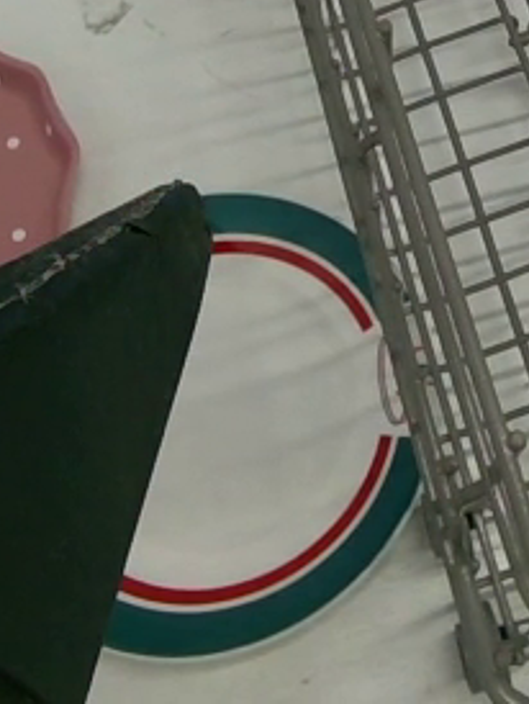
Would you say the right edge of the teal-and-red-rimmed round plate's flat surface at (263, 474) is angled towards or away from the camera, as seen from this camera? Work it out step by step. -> Normal (right, down, forward): [-0.14, -0.30, -0.94]
Result: Towards.
